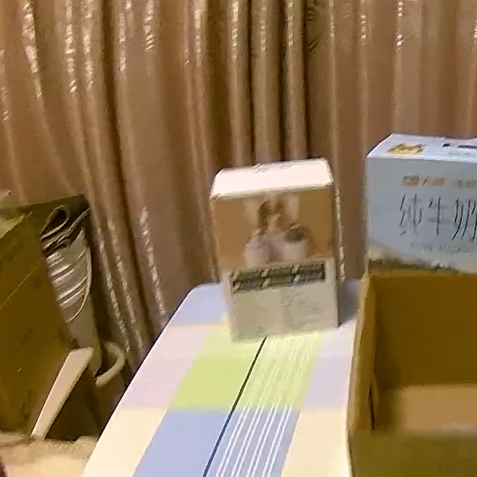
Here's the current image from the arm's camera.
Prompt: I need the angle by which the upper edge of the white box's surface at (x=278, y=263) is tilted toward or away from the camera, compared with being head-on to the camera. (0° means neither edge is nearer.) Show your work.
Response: Normal (right, down, forward): [-0.05, 0.34, -0.94]
Result: 23 degrees toward

